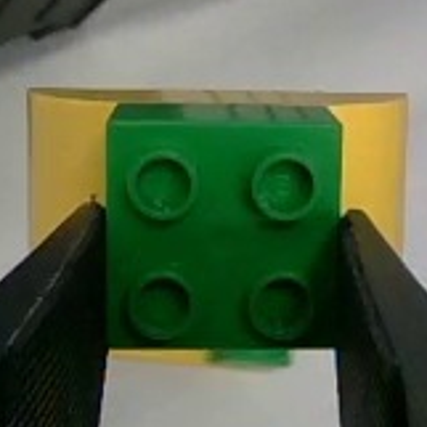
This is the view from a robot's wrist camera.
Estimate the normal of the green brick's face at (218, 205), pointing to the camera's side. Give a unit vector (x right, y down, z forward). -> (0.00, 0.11, -0.99)
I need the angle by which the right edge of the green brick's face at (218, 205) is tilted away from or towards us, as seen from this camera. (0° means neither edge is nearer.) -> 0°
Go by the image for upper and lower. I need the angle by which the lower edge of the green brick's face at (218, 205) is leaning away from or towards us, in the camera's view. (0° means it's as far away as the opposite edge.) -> 6° away from us
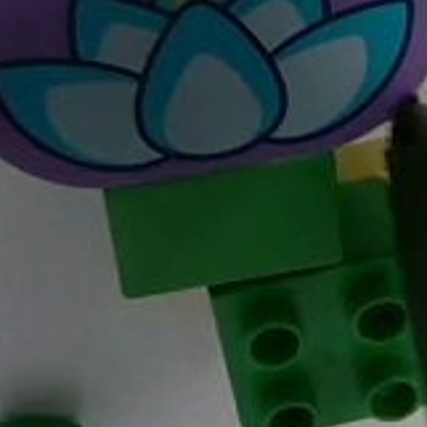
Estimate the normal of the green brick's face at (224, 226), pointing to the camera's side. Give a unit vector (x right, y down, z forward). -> (0.12, 0.55, -0.83)
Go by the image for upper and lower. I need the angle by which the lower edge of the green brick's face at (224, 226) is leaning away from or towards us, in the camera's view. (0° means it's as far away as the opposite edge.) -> 34° away from us
